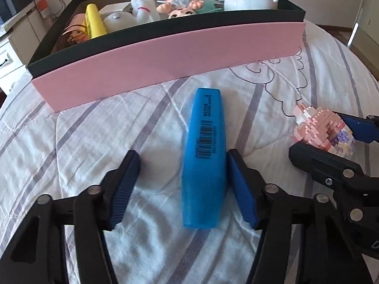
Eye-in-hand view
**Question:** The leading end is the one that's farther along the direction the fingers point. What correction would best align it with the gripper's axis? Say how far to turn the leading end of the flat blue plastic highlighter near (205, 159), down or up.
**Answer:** turn it down by 36 degrees

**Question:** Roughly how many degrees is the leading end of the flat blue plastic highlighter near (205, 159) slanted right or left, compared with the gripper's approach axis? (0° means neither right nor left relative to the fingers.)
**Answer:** right by 8 degrees

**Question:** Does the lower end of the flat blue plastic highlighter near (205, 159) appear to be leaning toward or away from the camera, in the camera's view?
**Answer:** toward

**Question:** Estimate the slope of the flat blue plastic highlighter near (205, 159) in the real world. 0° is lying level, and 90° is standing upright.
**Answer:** 1 degree

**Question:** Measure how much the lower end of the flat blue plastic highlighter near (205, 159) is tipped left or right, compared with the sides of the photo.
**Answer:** left by 3 degrees

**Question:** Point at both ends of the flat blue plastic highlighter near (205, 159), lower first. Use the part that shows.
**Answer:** (200, 229) and (208, 88)

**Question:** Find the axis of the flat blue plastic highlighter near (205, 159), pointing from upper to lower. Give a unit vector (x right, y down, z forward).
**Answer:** x=-0.09, y=0.88, z=-0.47

